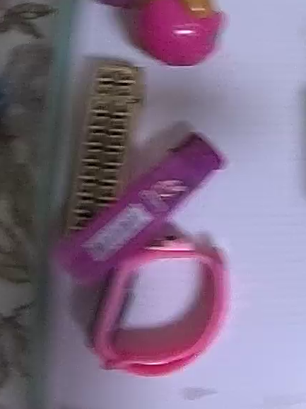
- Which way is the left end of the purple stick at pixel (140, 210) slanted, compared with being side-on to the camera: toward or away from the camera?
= toward the camera
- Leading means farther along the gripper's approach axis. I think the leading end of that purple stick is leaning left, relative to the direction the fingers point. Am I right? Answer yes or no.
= no
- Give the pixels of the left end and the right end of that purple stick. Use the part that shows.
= (69, 274) and (209, 143)
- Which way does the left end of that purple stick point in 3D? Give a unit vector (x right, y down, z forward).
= x=-0.70, y=0.68, z=-0.24
